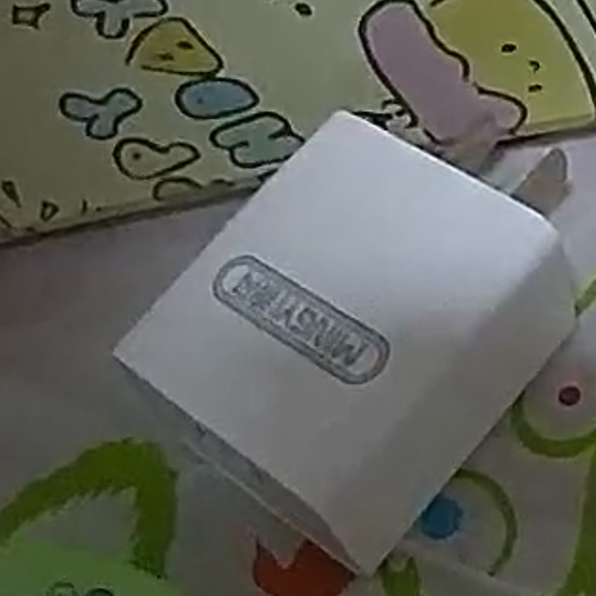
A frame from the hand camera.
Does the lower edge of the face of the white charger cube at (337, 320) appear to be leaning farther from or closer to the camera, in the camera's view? Closer.
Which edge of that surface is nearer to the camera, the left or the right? Right.
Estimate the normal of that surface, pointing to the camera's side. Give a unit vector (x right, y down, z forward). [-0.27, -0.54, -0.80]
